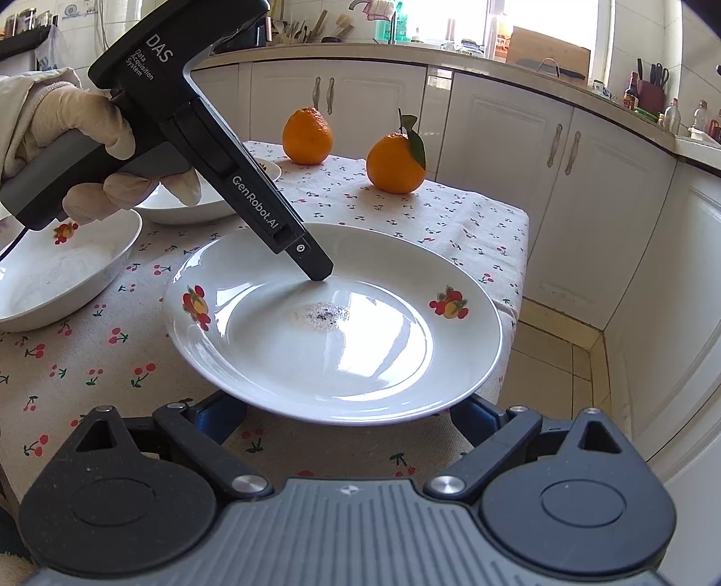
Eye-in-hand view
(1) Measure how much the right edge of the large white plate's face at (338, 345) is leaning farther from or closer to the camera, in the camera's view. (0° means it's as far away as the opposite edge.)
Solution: farther by 6°
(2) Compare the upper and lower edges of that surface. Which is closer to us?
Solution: lower
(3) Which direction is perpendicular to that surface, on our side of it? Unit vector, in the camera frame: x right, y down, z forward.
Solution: x=0.12, y=-0.79, z=-0.60
